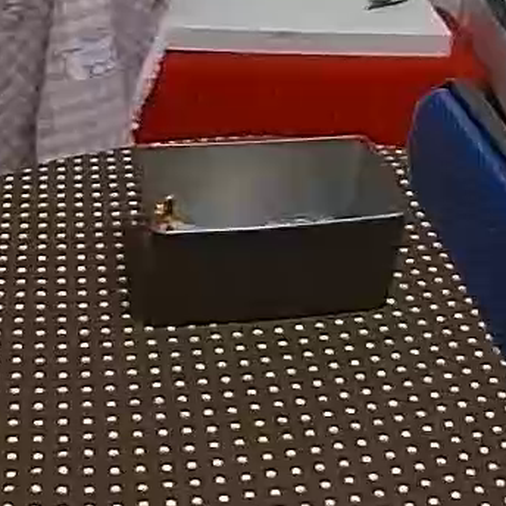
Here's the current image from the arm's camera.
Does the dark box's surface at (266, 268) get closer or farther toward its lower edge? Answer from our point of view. Farther.
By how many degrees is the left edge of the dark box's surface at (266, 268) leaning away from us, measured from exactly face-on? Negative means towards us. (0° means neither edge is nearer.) -15
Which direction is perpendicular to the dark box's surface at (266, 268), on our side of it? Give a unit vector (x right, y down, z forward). (0.19, 0.59, -0.79)
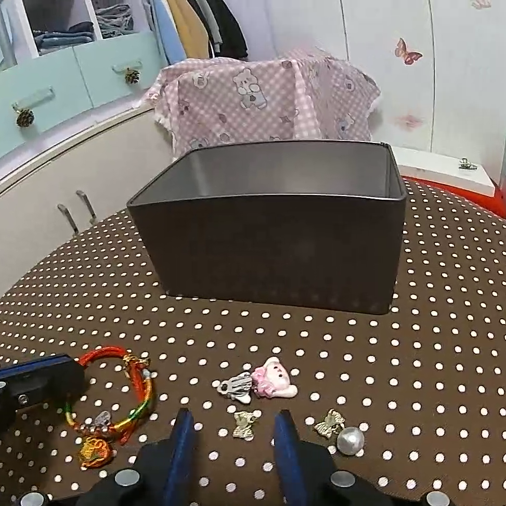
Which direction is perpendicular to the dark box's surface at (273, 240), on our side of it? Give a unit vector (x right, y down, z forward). (-0.27, 0.58, -0.77)
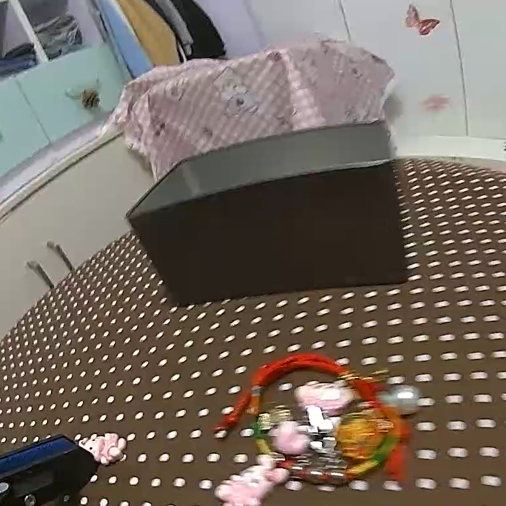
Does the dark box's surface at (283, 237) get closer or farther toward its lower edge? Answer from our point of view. Farther.
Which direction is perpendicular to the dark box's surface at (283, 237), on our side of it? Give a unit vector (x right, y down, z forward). (-0.21, 0.53, -0.82)
